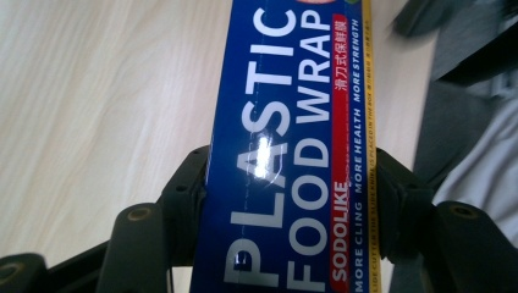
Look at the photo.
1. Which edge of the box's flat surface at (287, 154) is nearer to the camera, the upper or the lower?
the lower edge
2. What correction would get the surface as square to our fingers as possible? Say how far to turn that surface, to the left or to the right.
0 degrees
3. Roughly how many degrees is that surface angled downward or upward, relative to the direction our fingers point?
upward by 34 degrees
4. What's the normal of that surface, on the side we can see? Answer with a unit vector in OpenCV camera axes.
[0.00, -0.28, -0.96]
